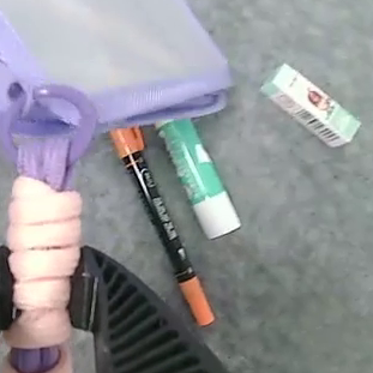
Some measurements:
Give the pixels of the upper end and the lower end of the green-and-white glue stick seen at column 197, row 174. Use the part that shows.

column 170, row 117 and column 225, row 233

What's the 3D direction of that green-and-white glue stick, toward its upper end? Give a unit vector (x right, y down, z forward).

(-0.41, -0.91, 0.07)

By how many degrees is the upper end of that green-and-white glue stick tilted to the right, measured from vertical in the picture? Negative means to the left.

-25

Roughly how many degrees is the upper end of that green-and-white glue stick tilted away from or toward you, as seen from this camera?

5 degrees away.

